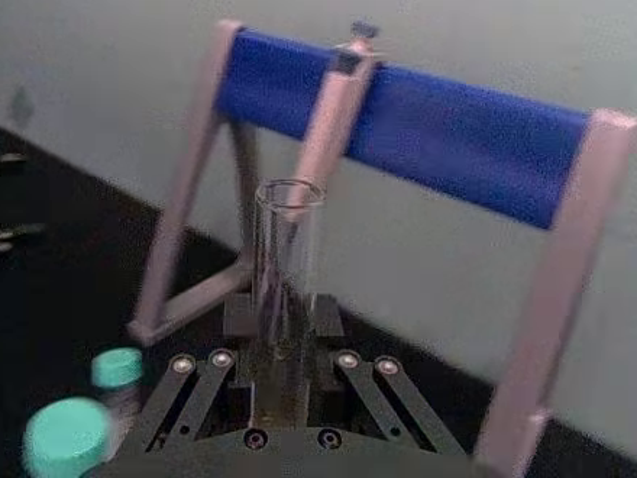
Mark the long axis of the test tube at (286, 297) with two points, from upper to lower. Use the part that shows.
(291, 180) and (281, 427)
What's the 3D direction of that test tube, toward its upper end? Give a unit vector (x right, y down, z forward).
[0.06, -0.91, -0.40]
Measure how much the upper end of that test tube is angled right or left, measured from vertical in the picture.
Right by 2°
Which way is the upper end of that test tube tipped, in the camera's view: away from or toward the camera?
Toward
